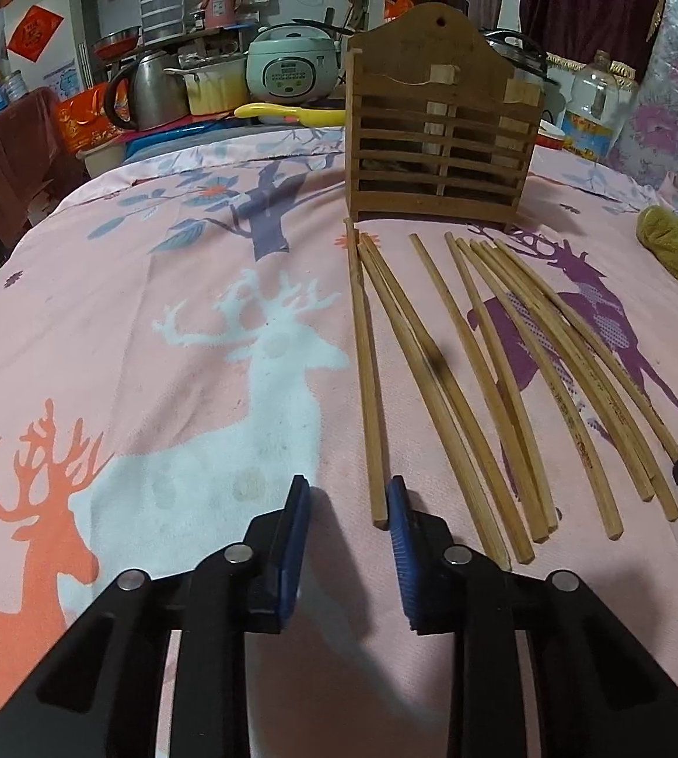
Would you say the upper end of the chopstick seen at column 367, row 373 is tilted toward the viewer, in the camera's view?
no
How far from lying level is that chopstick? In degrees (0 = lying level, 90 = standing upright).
0 deg
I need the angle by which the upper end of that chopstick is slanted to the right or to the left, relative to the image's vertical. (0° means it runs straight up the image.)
6 deg left
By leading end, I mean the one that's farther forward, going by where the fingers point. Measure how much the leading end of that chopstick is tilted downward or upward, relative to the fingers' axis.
40 deg up
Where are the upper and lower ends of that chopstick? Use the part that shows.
column 349, row 218 and column 382, row 528
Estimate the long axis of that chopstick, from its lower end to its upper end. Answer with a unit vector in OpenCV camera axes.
(-0.04, -0.79, 0.61)
